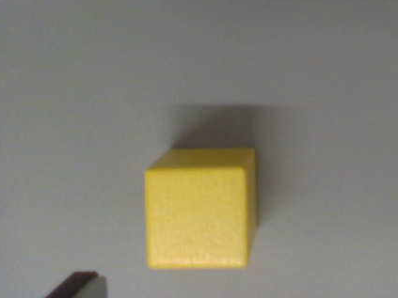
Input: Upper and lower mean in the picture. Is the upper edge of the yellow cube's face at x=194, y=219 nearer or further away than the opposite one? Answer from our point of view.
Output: nearer
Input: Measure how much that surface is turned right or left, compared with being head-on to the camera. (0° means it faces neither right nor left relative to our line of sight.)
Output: left by 7 degrees
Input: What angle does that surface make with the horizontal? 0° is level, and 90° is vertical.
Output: 4 degrees
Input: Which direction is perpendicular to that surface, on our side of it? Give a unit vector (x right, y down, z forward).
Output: (-0.12, 0.17, -0.98)
